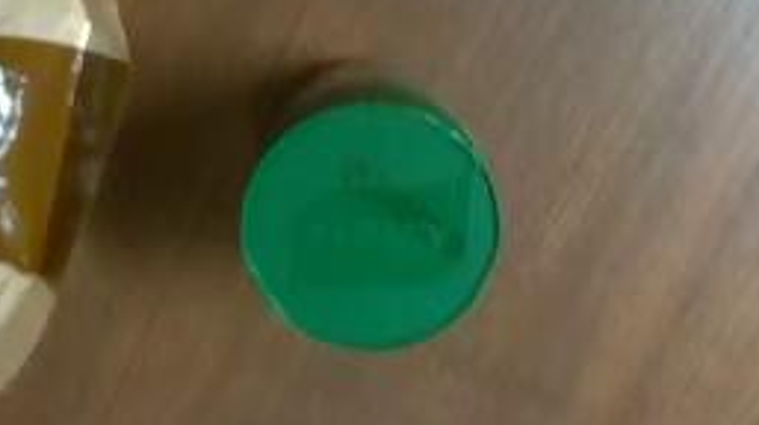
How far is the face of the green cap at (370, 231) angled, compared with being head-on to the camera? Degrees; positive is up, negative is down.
-16
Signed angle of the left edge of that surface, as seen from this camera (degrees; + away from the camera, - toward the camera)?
-2
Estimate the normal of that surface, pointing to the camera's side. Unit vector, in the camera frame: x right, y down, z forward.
(0.04, 0.26, -0.96)
